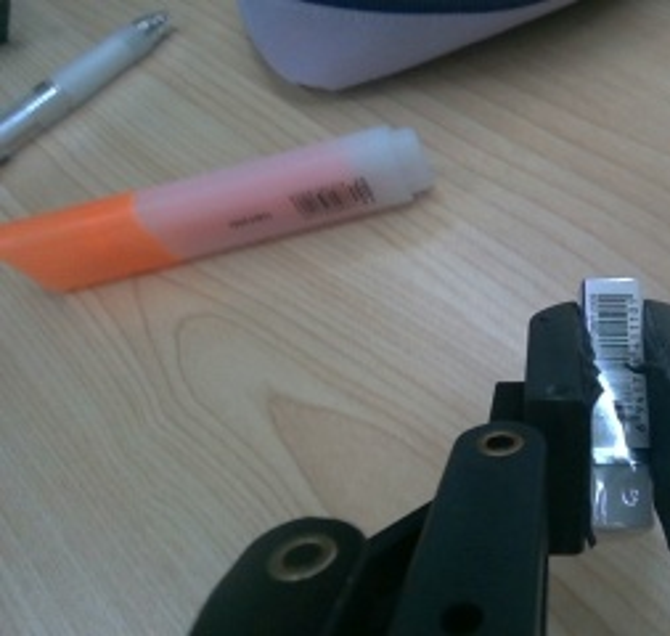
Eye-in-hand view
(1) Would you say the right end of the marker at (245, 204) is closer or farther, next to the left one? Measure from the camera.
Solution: Closer.
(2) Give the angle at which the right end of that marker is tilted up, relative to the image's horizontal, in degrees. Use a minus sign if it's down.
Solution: 15
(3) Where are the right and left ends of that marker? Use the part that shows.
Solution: (428, 155) and (6, 267)
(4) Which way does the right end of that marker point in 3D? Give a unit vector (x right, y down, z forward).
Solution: (0.92, -0.27, -0.29)
